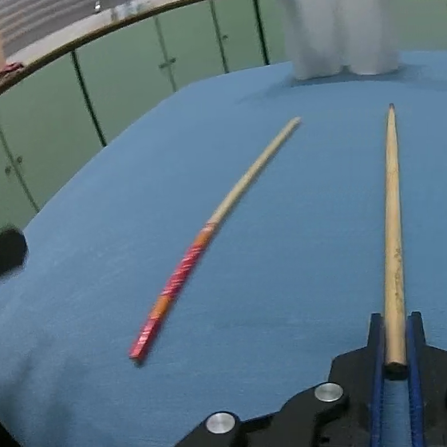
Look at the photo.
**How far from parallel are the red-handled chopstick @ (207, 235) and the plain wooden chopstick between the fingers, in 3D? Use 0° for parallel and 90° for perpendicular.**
8°.

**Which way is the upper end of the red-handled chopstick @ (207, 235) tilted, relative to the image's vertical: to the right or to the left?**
Right.

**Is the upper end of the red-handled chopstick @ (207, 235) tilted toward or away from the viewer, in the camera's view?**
Away.

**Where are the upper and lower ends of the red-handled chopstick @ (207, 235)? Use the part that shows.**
(299, 117) and (132, 361)

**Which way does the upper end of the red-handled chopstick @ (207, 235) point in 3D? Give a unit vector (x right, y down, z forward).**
[0.46, -0.64, 0.62]

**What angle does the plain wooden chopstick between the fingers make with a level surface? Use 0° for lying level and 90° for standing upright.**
1°.

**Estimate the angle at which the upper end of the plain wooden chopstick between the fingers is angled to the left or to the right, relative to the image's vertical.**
1° left.

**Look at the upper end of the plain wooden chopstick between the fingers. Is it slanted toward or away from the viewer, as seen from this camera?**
Away.

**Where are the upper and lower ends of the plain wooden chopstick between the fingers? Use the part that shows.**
(390, 105) and (395, 373)

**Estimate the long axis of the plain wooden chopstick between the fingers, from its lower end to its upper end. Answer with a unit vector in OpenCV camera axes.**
[0.35, -0.62, 0.70]

